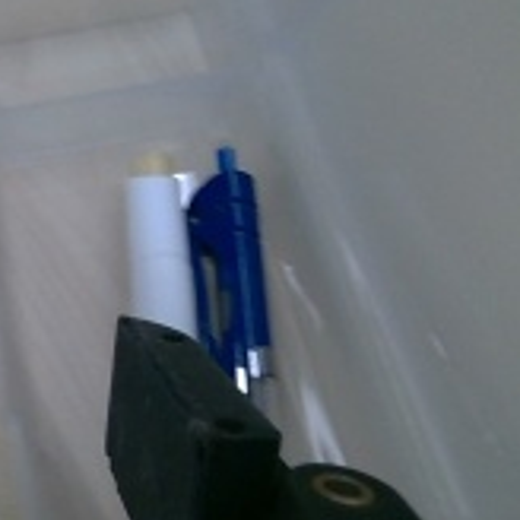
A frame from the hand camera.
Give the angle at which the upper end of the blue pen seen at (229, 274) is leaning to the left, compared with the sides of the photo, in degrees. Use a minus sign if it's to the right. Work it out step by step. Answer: Ends: upper (215, 148); lower (243, 398)
Result: 6
